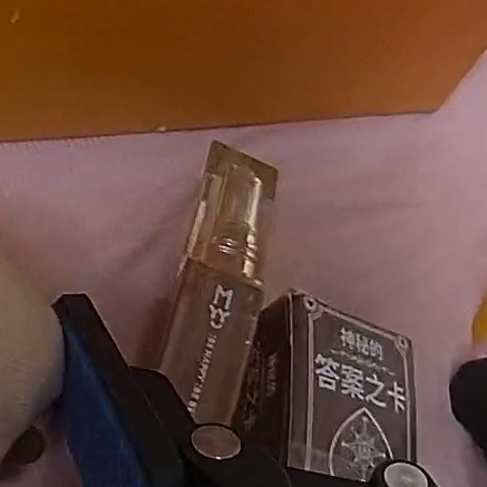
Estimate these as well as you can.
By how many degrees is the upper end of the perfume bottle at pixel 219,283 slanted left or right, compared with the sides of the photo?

10 degrees right

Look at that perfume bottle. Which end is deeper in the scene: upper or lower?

the upper end

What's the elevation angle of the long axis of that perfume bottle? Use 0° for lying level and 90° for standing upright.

4 degrees

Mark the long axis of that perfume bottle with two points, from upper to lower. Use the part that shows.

239,144 and 190,421

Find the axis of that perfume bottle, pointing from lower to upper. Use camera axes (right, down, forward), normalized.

[0.09, -0.75, 0.66]

